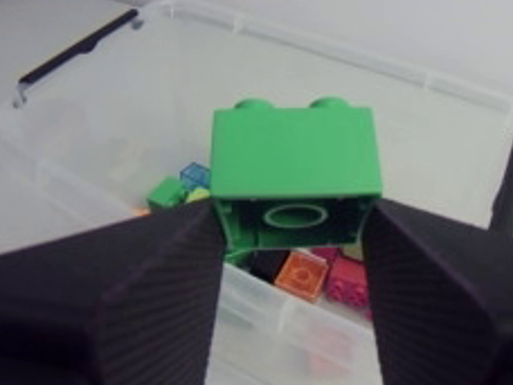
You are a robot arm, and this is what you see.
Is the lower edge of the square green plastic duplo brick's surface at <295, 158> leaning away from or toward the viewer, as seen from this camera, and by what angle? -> Toward the viewer by 28 degrees.
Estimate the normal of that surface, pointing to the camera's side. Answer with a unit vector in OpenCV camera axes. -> x=-0.10, y=-0.41, z=-0.91
